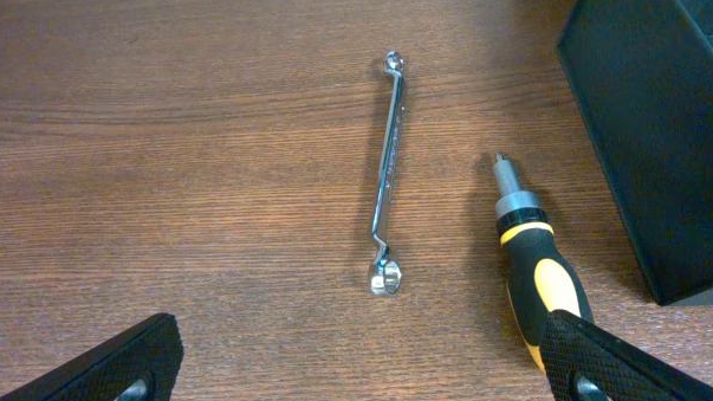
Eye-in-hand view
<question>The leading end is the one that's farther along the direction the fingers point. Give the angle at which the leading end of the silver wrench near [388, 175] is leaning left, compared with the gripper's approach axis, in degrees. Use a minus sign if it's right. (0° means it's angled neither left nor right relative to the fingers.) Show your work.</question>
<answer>Ends: upper [401, 51]; lower [375, 294]
Axis, lower to upper (right, down, forward): [0.13, -0.89, 0.44]
Fingers: [0.02, -0.45, 0.89]
Result: -8</answer>
